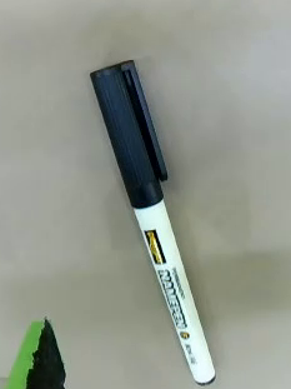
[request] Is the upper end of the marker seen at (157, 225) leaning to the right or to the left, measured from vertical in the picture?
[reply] to the left
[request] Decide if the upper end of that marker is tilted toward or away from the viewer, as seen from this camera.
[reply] toward the viewer
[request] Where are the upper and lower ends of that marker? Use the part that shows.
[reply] (111, 65) and (203, 385)
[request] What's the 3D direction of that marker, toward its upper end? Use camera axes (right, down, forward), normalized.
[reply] (-0.26, -0.90, -0.34)
